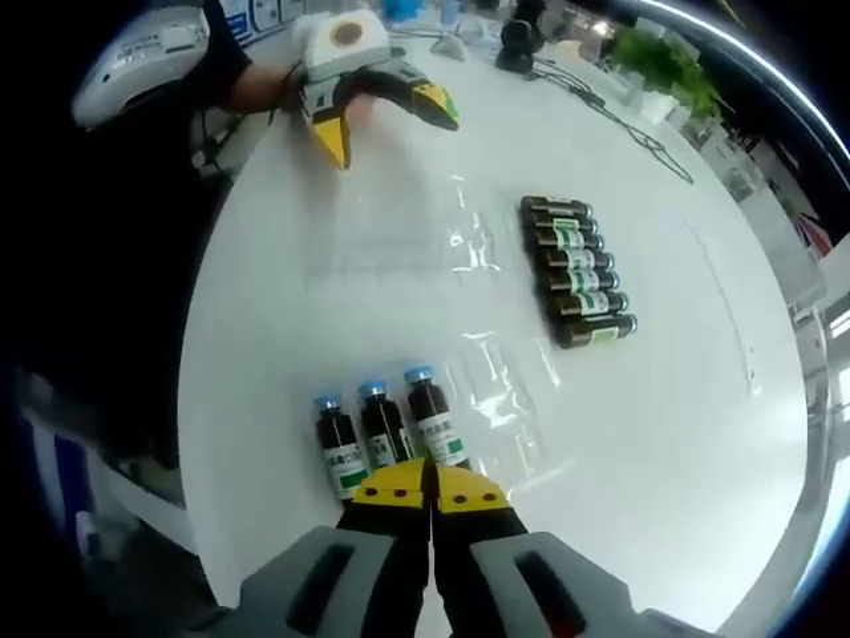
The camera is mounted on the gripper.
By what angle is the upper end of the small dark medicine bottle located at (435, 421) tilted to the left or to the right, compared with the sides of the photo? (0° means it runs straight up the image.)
left by 22°
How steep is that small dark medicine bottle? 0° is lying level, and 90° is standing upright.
1°
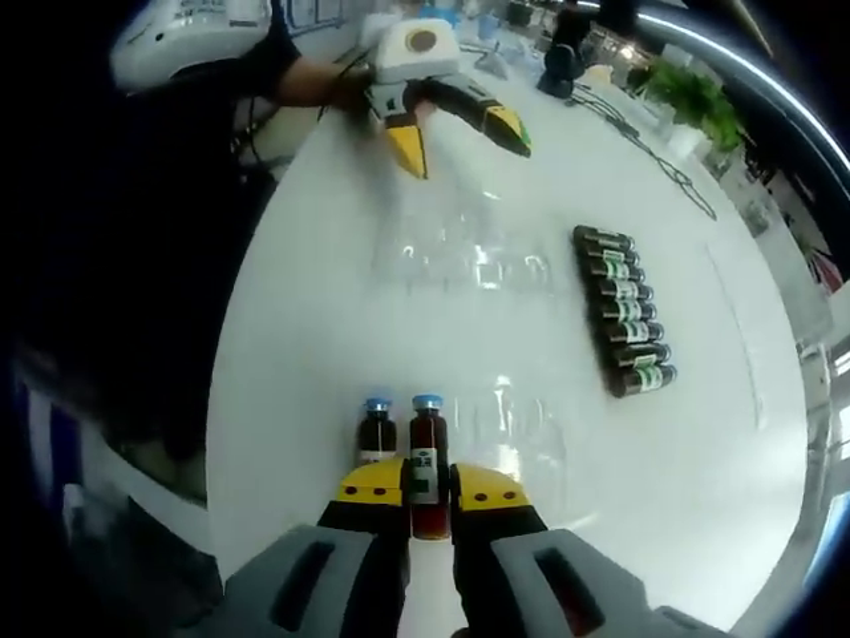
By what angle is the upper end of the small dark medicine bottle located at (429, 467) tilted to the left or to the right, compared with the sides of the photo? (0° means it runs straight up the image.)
left by 2°
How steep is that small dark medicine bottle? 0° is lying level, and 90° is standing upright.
6°
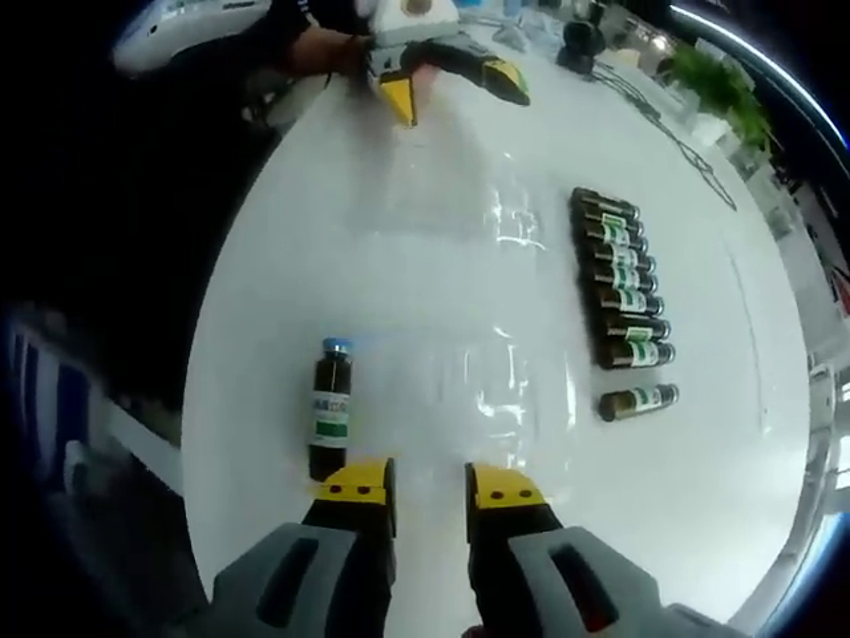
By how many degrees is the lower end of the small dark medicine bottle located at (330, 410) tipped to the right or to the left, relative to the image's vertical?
left by 6°
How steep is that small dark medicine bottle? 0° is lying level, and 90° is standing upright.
8°
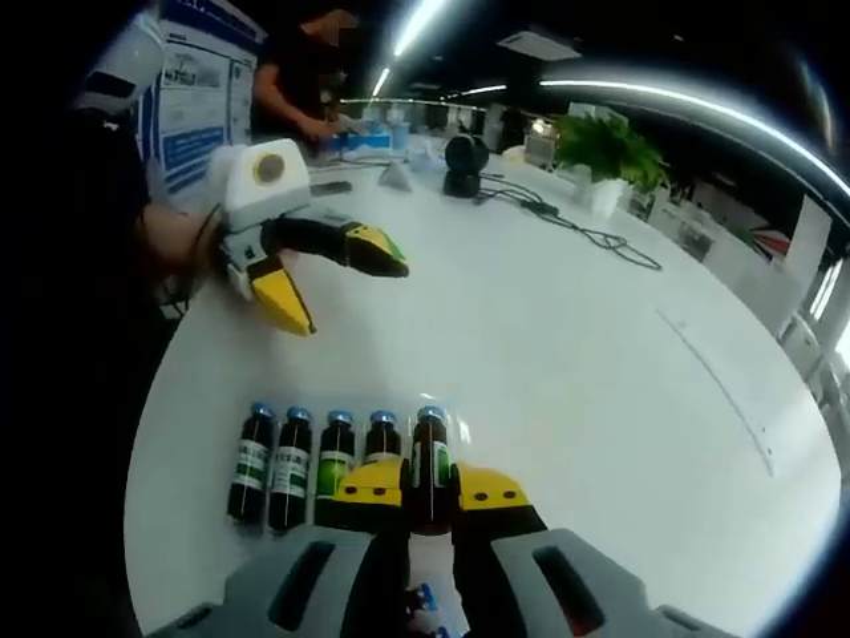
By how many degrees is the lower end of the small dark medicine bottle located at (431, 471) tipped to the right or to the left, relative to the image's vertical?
0°
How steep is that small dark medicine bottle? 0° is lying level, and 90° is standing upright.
8°
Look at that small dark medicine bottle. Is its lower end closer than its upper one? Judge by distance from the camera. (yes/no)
yes
